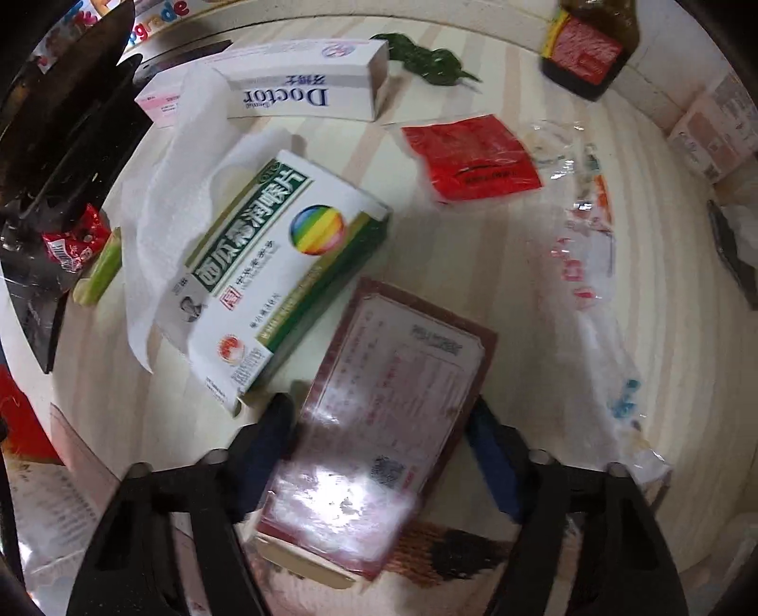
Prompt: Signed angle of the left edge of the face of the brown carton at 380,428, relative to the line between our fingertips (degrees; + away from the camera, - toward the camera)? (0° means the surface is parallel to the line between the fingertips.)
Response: 5

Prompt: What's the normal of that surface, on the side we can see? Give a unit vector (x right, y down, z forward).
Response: [-0.08, -0.16, -0.98]

